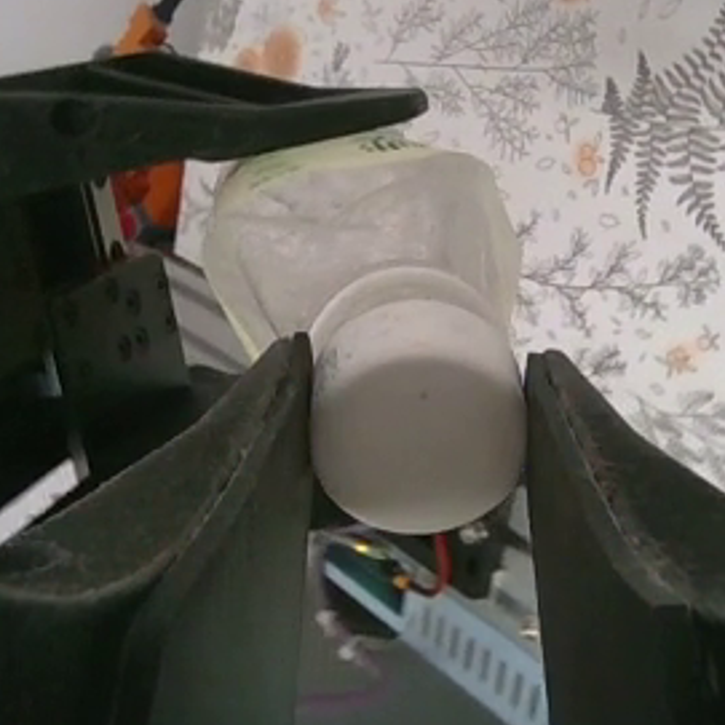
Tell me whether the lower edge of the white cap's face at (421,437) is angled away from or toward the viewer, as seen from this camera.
away
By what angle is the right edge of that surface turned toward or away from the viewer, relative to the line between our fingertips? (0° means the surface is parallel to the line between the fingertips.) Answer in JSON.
{"direction": "away", "degrees": 3}
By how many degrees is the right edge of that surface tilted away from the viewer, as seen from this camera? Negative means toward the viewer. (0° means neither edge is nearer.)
3
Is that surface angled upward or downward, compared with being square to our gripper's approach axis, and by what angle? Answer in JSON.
{"direction": "up", "degrees": 28}
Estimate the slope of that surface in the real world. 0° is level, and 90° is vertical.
55 deg
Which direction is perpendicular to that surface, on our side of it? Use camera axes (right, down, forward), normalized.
[-0.01, 0.48, -0.88]
